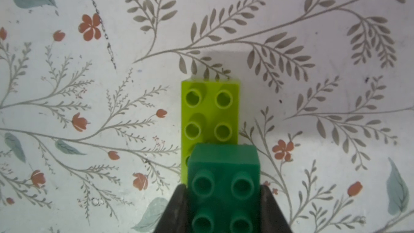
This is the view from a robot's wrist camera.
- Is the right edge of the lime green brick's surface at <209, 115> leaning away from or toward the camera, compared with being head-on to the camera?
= Toward.
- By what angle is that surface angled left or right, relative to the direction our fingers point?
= Left by 5 degrees.
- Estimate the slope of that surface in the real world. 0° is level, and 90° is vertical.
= 3 degrees.
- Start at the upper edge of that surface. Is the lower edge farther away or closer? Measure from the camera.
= Farther away.
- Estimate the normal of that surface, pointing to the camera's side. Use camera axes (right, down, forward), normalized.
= [-0.16, 0.20, -0.97]
